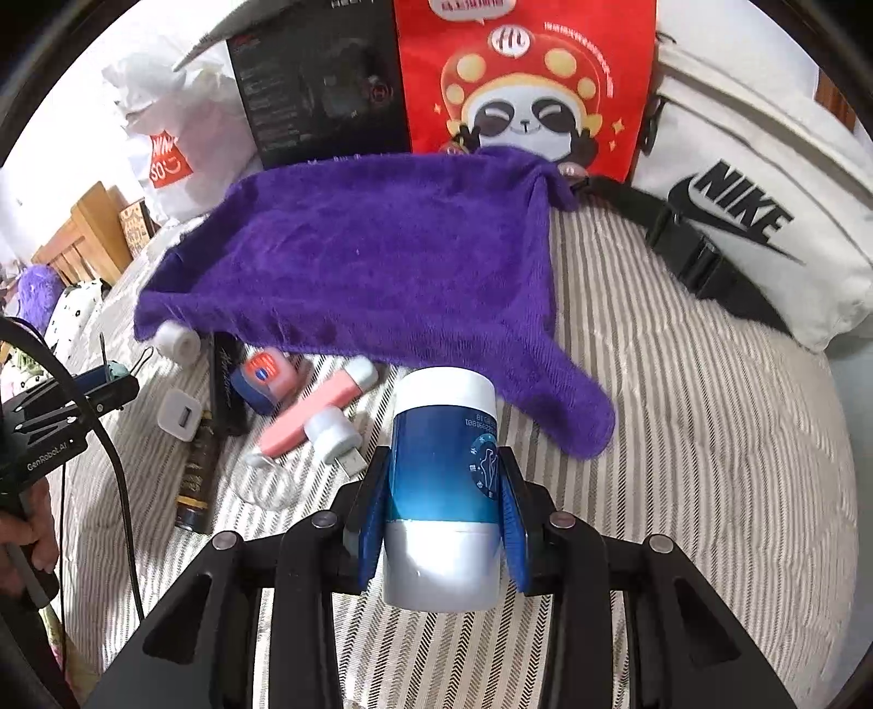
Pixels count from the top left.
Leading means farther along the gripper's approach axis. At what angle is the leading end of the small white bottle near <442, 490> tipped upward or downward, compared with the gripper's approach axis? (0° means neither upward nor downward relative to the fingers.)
44° up
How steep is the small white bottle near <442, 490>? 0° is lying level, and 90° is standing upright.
1°
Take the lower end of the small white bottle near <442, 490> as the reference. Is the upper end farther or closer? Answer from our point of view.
farther
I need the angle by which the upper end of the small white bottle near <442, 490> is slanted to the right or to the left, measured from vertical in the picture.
1° left
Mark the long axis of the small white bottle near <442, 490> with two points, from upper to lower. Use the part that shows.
<441, 367> and <444, 611>
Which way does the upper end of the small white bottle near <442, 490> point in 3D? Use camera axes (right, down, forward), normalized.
x=0.00, y=-0.83, z=0.56
